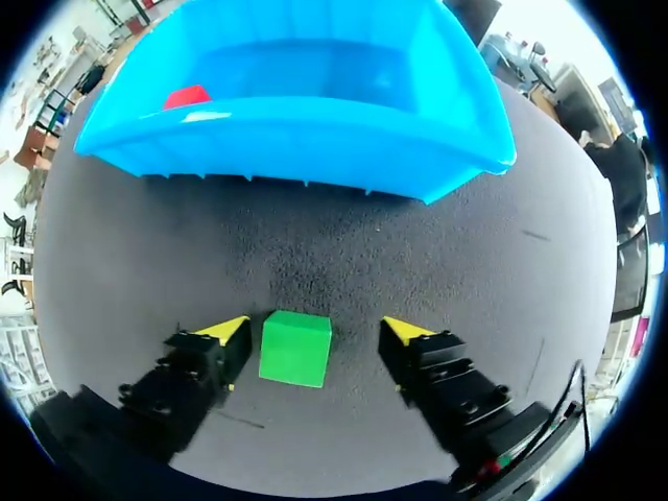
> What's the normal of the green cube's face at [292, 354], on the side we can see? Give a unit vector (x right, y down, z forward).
(0.08, -0.08, -0.99)
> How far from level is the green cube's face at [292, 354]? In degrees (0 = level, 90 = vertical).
3 degrees
